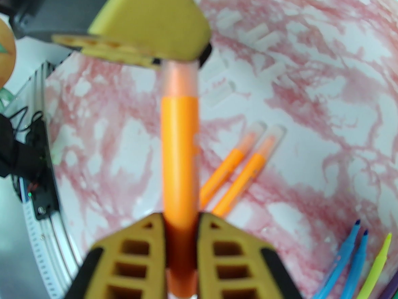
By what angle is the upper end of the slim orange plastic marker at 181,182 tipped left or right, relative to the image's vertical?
0°
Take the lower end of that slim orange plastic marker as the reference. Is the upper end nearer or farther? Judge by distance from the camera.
nearer
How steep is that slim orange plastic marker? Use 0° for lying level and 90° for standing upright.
26°
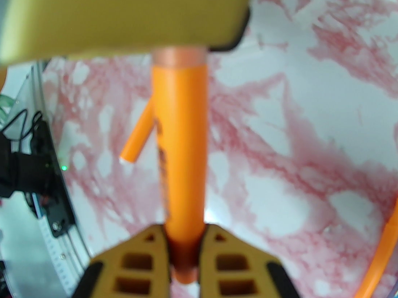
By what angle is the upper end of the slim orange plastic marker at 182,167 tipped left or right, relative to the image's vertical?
left by 1°
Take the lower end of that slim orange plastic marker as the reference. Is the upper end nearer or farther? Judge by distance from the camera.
nearer
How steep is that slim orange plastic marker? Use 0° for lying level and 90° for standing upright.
29°
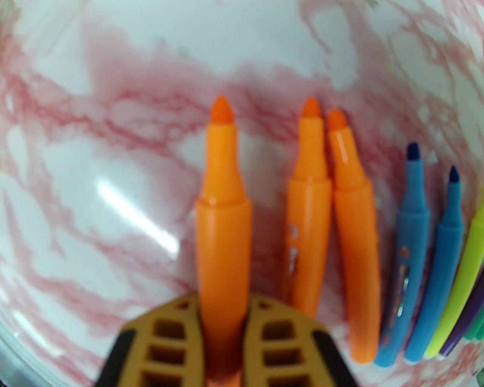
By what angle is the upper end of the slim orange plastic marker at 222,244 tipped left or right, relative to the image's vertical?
0°
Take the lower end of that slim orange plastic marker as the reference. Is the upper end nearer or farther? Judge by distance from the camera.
nearer
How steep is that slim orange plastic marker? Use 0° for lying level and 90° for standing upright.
2°
